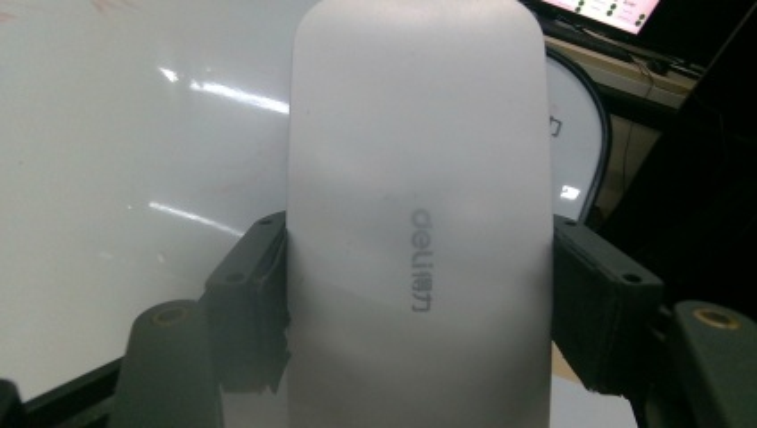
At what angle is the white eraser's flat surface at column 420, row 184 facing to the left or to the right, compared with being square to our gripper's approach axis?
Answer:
to the left by 2 deg
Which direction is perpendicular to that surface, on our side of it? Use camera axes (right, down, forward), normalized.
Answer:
x=-0.03, y=-0.07, z=-1.00
